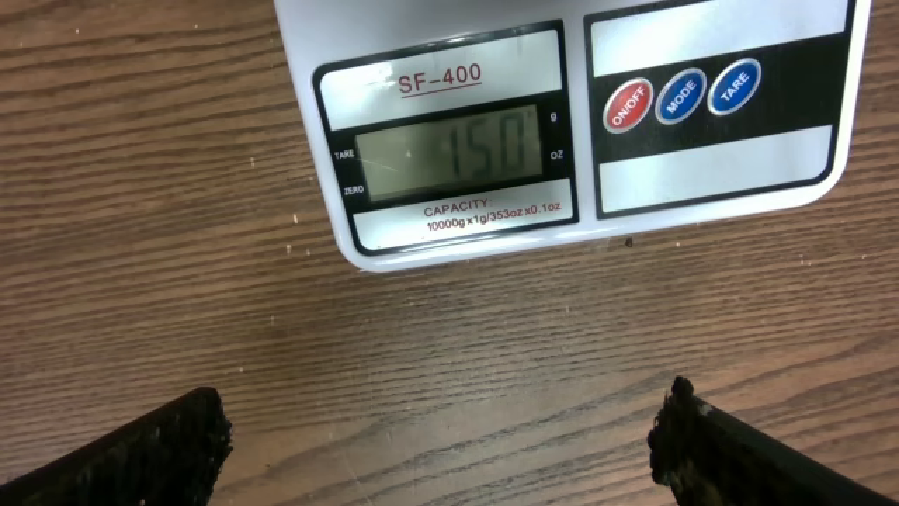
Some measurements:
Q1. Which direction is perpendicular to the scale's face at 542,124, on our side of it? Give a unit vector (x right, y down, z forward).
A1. x=-0.02, y=0.35, z=-0.94

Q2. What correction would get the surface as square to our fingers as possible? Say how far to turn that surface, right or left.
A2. turn it 1 degree right

